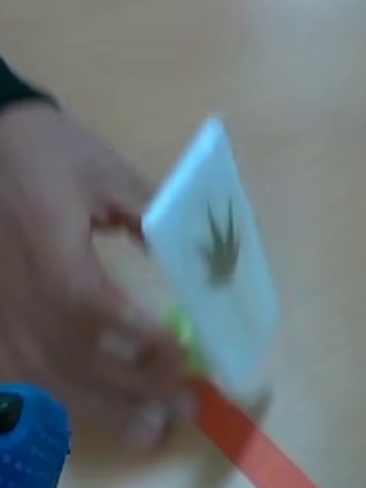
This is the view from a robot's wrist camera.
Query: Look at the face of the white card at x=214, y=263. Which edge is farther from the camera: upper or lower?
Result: the lower edge
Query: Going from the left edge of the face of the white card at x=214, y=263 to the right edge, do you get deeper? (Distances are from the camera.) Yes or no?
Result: yes
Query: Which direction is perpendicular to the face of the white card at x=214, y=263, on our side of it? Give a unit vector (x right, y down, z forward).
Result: (0.89, 0.07, -0.46)
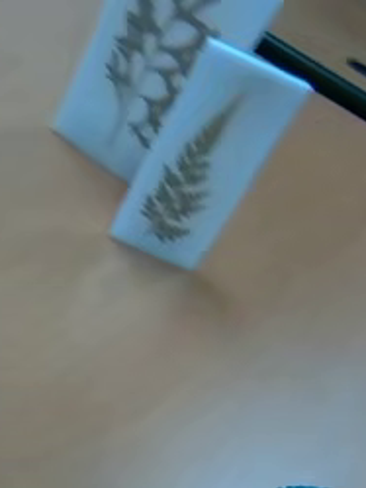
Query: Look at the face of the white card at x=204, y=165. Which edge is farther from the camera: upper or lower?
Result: the lower edge
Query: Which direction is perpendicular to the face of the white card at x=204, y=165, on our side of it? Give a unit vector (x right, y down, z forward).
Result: (-0.07, 0.48, -0.87)
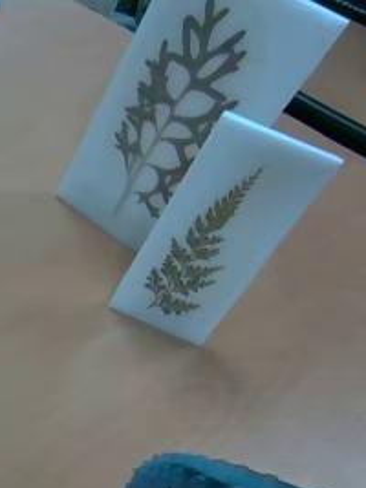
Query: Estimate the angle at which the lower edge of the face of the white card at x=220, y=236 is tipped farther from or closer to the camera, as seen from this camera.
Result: farther from the camera by 26°
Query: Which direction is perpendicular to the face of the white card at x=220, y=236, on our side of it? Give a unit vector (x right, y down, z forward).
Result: (-0.14, 0.44, -0.88)
